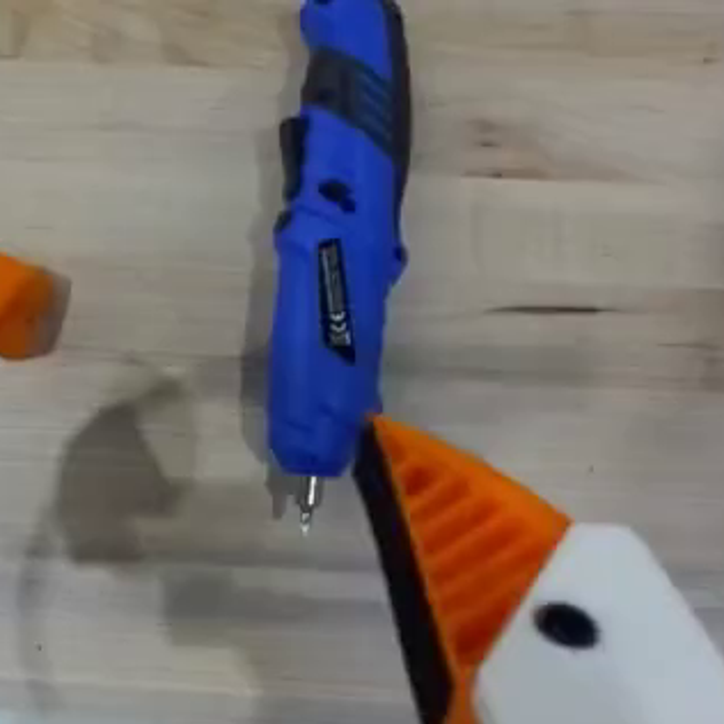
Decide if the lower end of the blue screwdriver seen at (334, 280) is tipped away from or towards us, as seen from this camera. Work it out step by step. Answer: Ends: lower (308, 533); upper (363, 1)
Axis, upper to lower (right, down, forward): x=-0.09, y=0.99, z=-0.13
Result: towards
